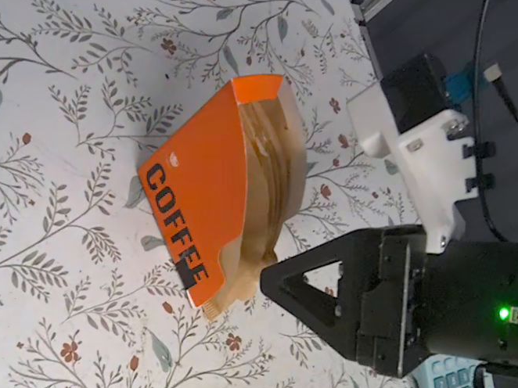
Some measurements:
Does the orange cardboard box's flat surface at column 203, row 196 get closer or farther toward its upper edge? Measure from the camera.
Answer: Closer.
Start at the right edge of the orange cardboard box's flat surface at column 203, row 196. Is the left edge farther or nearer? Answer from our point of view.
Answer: Farther.
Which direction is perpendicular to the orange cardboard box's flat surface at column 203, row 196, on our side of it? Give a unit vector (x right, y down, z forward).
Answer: [-0.62, 0.20, -0.76]
